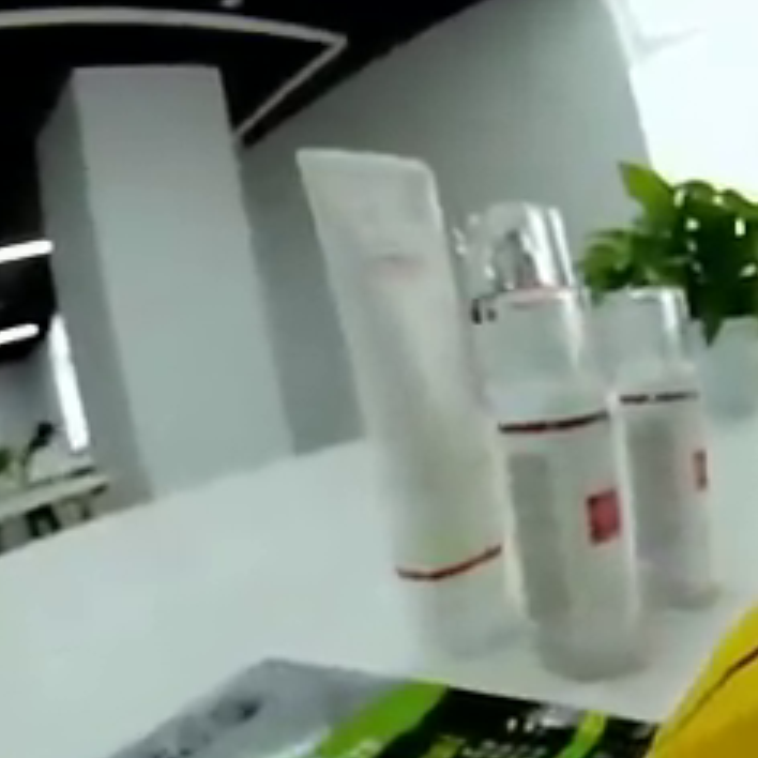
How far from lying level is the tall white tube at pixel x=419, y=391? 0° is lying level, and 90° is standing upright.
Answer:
85°
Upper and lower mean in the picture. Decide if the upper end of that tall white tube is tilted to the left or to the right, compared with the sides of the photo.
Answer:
left
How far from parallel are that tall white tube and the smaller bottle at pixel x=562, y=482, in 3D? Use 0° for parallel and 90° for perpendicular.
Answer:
0°
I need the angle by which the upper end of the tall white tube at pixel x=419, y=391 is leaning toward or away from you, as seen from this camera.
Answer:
away by 4°
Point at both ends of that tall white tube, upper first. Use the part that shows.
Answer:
x=360, y=137 and x=470, y=650
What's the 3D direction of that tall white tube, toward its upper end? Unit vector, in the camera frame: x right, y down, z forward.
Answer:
(-0.21, -0.97, 0.08)
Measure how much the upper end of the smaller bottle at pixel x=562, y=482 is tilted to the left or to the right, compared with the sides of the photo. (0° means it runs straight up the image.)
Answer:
left by 9°
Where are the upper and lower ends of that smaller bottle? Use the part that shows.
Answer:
x=523, y=289 and x=588, y=678
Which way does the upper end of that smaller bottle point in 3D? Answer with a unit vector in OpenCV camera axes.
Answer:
(-0.20, -0.98, 0.09)
